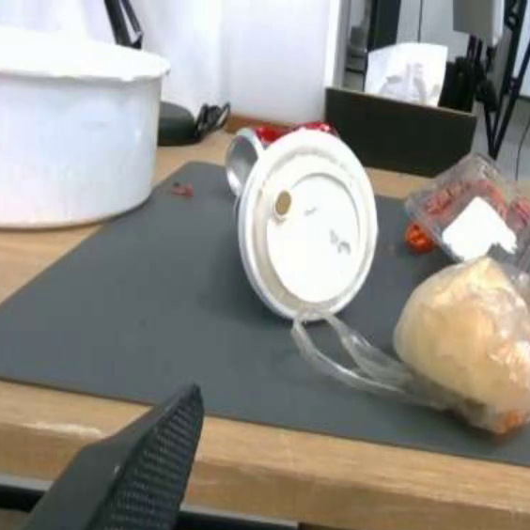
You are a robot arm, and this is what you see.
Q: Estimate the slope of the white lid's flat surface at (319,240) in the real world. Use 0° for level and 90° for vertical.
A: 74 deg.
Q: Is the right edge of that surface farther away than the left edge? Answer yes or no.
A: Yes.
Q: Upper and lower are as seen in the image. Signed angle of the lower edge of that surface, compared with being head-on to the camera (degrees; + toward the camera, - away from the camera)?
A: -3
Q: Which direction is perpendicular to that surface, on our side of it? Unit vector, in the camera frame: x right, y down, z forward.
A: x=0.25, y=0.09, z=-0.96
